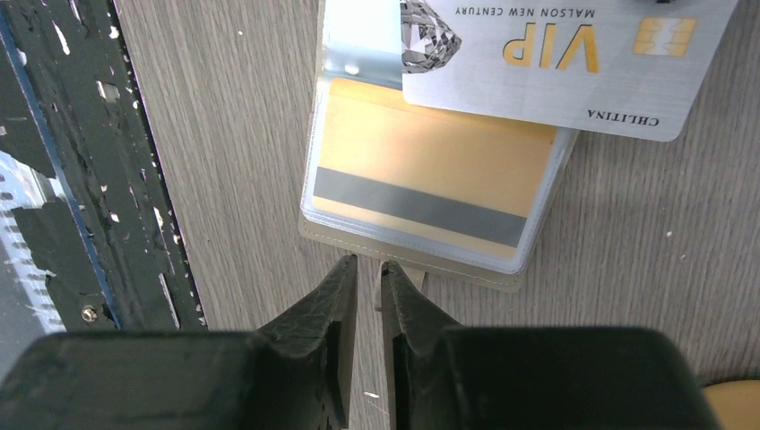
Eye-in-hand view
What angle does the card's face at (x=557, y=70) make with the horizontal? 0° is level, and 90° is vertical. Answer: 20 degrees
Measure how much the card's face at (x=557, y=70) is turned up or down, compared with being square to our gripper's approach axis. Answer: up by 19 degrees
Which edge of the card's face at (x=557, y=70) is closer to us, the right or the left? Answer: right
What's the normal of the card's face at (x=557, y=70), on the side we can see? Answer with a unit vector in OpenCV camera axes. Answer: [-0.50, 0.43, -0.75]
